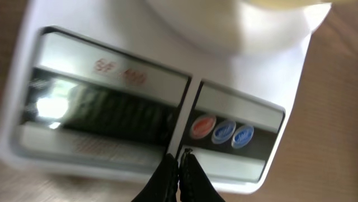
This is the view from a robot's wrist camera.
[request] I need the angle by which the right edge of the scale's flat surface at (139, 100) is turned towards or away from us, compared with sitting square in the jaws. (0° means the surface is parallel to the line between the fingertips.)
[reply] 19 degrees away.
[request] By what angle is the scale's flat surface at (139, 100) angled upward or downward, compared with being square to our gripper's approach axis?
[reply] 15 degrees up.
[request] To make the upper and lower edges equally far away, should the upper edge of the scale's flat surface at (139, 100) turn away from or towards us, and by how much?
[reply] Turn it 10 degrees away from us.
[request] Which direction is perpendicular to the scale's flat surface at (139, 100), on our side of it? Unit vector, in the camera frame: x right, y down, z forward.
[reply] [0.32, 0.18, -0.93]
